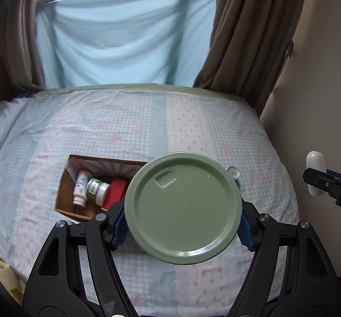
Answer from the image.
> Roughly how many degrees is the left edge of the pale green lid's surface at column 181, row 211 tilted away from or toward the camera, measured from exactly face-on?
4° toward the camera
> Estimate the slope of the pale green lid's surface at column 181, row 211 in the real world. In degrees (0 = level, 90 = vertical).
9°
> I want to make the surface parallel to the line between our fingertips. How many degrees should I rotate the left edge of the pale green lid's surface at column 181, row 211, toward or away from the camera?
Turn it 3° away from the camera
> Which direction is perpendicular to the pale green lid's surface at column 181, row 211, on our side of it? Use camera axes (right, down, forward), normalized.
(0.00, -0.44, -0.90)
